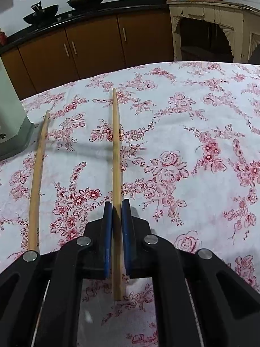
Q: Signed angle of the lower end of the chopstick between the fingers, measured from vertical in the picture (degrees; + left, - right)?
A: -1
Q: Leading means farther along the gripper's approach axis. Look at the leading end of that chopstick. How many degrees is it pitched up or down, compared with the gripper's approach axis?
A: 34° up
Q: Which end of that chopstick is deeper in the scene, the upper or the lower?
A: the upper end
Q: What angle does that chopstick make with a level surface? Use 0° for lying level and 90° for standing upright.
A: 1°
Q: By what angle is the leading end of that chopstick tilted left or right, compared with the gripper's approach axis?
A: 1° left
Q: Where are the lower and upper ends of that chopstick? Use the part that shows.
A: x=117, y=300 and x=115, y=88
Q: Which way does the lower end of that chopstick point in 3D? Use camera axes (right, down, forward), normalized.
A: (0.06, 0.79, -0.61)
